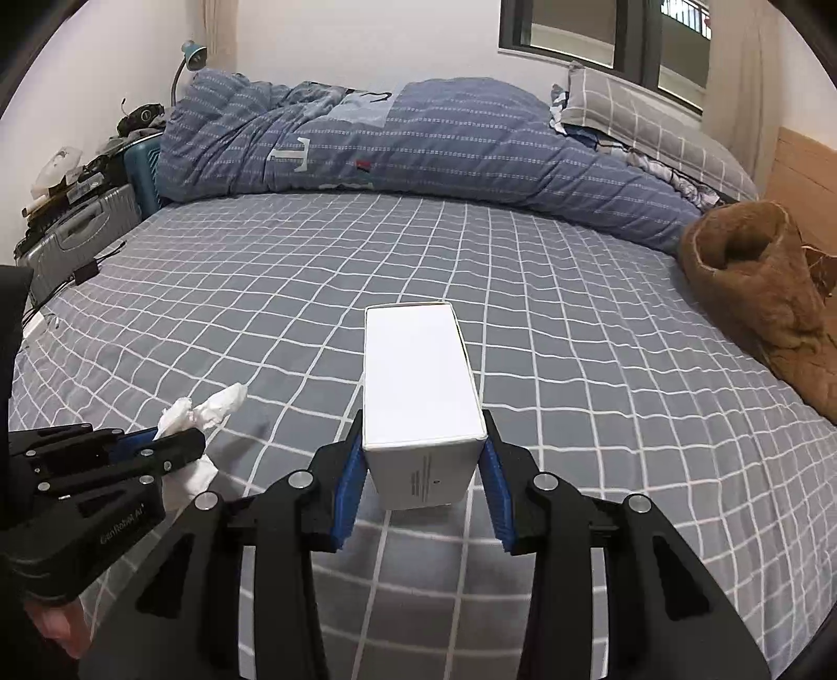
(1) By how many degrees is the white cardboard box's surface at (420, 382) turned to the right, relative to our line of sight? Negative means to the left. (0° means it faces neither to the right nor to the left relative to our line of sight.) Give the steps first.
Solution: Normal (right, down, forward): (0.00, -0.74, -0.68)
Result: 0
